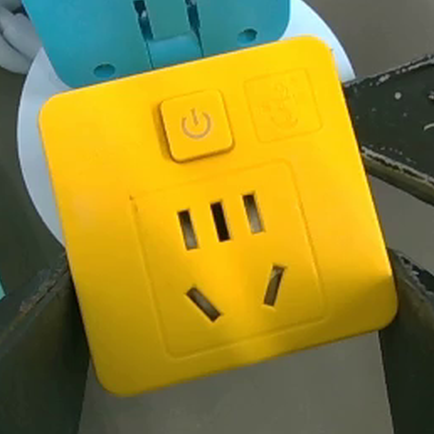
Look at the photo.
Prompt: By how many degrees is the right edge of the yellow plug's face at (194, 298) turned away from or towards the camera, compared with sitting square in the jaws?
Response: 5° away from the camera.

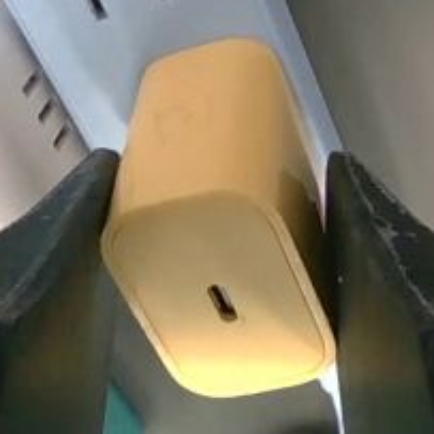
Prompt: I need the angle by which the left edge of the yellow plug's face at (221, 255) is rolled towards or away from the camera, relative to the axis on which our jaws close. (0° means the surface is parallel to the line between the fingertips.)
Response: 4° away from the camera.

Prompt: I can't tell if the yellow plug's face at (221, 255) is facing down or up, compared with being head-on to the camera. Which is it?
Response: Down.

